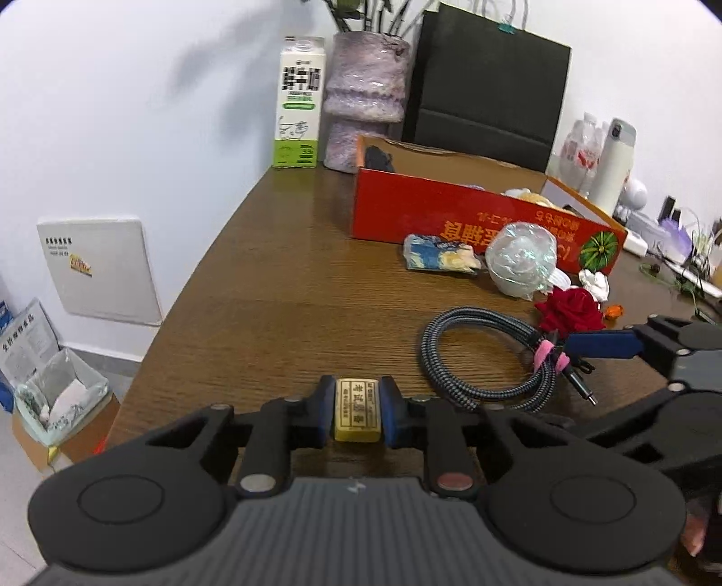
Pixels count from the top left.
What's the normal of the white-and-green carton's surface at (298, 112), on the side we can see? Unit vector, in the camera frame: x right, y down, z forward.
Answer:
(0.24, 0.56, -0.79)
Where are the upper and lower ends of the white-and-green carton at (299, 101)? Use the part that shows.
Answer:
(306, 36) and (294, 167)
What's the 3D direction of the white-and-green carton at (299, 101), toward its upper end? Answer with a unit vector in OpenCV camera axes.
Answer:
(0.12, -0.83, -0.54)
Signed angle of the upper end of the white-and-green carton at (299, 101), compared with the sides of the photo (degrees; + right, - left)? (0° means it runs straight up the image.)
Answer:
5
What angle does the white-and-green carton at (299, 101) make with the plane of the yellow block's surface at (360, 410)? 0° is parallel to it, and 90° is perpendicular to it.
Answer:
80 degrees
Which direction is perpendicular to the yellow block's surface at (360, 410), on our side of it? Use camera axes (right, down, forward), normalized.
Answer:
(0.00, -0.76, -0.65)
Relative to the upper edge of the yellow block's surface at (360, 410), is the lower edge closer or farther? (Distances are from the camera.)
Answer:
Closer
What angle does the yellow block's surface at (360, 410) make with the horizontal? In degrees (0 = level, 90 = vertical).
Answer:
9 degrees
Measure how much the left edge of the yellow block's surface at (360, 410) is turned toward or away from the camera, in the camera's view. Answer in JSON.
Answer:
{"direction": "none", "degrees": 0}
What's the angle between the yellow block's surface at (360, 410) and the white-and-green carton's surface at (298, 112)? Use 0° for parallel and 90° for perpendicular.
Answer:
85 degrees
